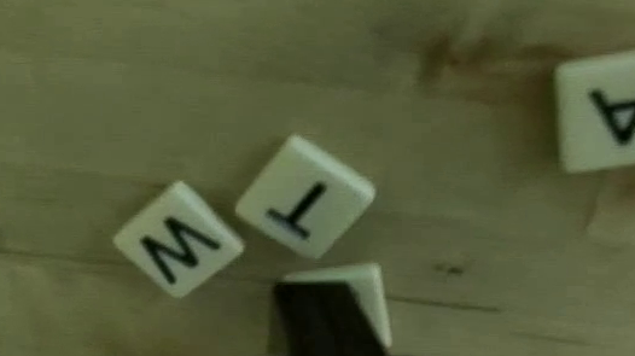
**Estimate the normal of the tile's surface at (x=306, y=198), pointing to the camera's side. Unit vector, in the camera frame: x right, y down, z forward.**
[-0.01, 0.40, -0.92]

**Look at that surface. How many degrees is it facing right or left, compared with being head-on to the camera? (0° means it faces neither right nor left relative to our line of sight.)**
2° left

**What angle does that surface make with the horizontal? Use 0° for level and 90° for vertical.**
4°

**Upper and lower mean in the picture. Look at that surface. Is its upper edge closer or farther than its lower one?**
closer

